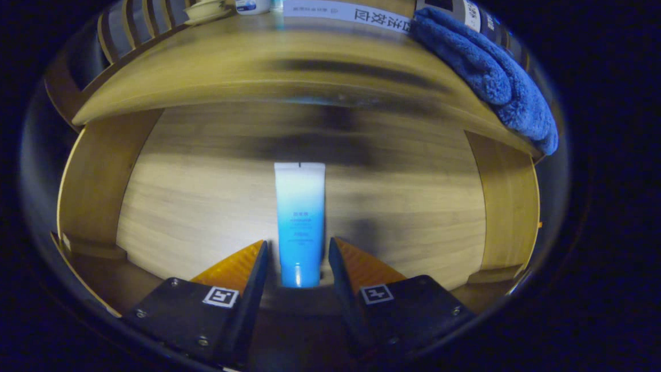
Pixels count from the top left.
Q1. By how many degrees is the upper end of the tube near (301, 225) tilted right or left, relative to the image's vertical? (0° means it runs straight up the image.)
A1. 1 degree right

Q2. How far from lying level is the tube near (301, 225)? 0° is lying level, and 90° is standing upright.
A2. 1 degree

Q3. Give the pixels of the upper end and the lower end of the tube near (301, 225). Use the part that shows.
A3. (302, 162) and (300, 288)

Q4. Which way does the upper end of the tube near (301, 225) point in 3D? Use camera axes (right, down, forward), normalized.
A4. [-0.04, -0.96, 0.26]

